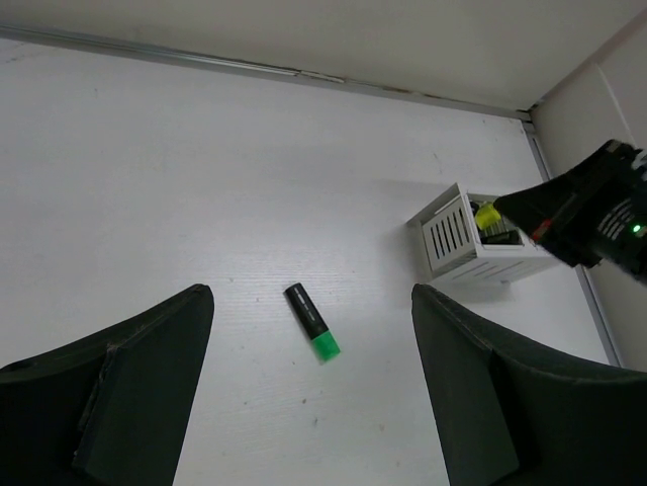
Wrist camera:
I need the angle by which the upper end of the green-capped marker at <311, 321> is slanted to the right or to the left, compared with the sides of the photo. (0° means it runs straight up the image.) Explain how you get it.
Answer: Ends: upper <292, 285>; lower <331, 358>
Result: to the left by 29°
